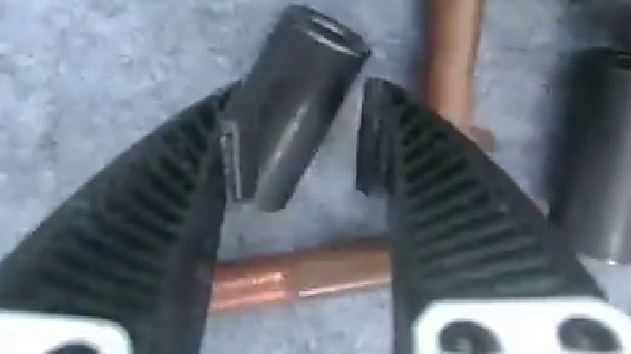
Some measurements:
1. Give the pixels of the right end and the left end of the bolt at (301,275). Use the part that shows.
(390,260) and (209,291)
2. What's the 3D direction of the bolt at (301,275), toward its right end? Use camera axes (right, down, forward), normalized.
[0.97, -0.16, -0.18]
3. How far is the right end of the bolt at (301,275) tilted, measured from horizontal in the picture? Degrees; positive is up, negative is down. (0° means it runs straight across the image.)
10
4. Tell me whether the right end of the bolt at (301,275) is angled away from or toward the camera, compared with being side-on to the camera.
Toward
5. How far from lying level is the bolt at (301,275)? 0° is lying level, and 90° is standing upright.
2 degrees
